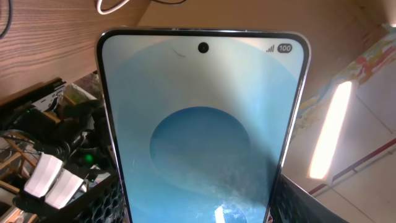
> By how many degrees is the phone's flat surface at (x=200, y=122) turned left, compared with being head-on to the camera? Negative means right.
0
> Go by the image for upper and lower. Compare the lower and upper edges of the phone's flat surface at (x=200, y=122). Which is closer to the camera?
Upper.
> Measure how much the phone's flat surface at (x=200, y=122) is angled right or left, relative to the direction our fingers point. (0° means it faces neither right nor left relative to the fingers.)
0 degrees.
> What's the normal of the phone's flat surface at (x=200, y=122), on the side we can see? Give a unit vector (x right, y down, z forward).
[-0.01, 0.39, -0.92]
